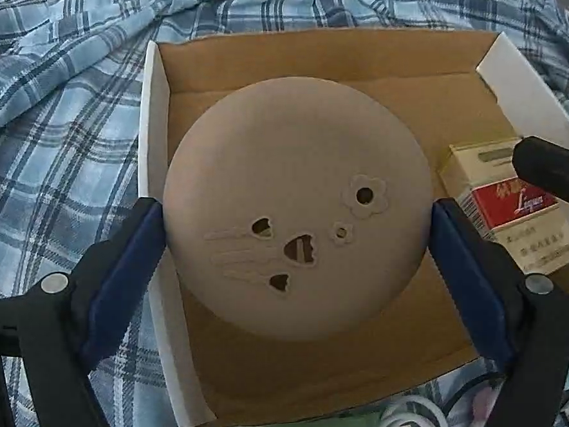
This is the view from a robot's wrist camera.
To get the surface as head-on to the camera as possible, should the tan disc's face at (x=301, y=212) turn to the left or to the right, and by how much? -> turn it 6 degrees to the left
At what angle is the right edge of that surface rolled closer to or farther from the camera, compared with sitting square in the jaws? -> 5 degrees farther from the camera
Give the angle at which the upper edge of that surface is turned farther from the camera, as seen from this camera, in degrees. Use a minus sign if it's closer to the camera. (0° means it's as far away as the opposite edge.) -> -4
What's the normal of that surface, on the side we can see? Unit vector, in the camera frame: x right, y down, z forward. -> x=0.07, y=0.07, z=-1.00
